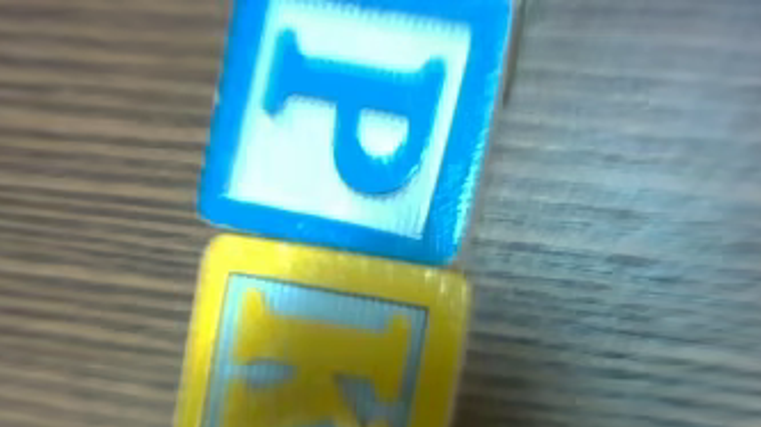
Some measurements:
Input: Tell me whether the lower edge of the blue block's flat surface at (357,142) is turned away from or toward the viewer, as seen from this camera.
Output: Toward
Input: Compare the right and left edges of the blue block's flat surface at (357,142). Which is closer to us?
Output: Right
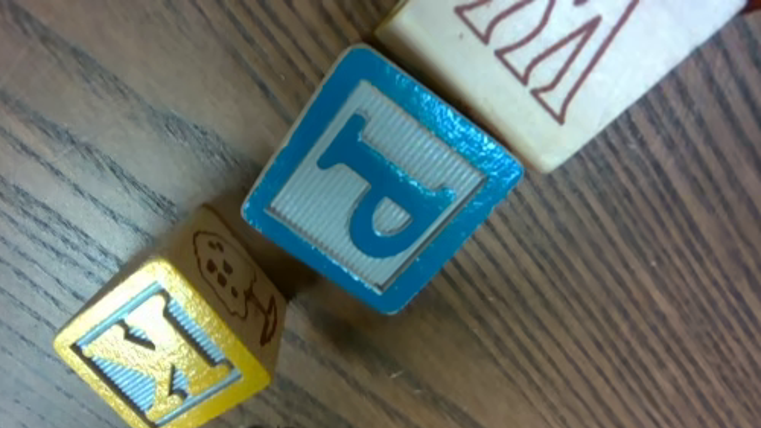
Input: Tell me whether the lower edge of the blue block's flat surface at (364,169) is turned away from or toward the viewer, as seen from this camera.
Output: Away
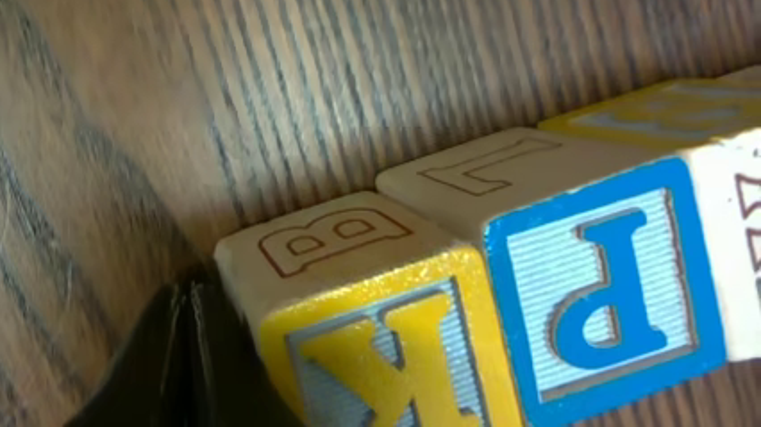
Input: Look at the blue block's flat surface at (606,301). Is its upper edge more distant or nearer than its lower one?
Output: Nearer
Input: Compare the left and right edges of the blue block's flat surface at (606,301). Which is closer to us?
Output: Left
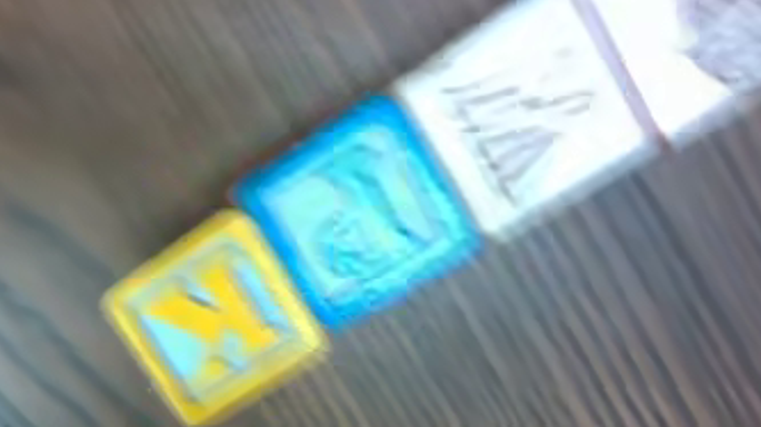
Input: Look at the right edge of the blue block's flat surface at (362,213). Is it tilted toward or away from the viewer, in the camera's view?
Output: Away
